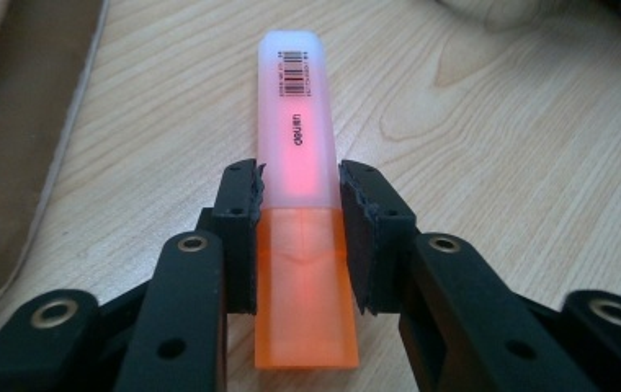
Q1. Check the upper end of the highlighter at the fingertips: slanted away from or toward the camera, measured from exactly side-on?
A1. Away from the camera.

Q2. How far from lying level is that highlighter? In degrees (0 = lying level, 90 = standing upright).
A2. 1°.

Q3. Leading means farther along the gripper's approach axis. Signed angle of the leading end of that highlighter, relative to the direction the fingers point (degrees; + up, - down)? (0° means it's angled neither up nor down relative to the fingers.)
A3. 44

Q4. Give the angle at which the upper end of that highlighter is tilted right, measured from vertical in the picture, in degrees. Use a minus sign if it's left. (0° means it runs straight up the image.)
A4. -2

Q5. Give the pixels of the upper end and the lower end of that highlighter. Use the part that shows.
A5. <294, 30> and <305, 368>

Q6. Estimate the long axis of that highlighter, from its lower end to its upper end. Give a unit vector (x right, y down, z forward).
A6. x=-0.04, y=-0.88, z=0.47

